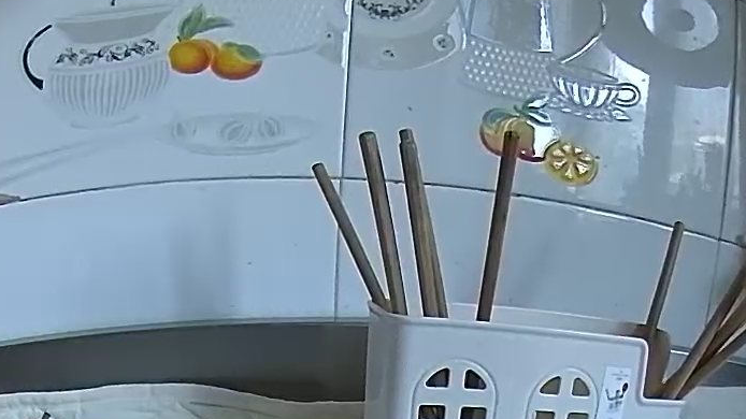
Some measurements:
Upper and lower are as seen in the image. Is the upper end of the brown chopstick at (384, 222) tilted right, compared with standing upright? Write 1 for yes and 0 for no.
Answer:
0
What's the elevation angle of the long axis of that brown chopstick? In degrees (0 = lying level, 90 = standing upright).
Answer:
63°
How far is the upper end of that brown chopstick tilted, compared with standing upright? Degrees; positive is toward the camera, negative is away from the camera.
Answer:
25
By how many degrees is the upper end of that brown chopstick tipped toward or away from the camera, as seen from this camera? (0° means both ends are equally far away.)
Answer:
toward by 25°
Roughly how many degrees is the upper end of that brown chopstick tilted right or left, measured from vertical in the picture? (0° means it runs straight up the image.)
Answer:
left by 10°
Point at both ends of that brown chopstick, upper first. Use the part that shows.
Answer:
(367, 131) and (400, 314)
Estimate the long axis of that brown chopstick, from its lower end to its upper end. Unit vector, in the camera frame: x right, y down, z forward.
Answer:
x=-0.16, y=-0.90, z=-0.40
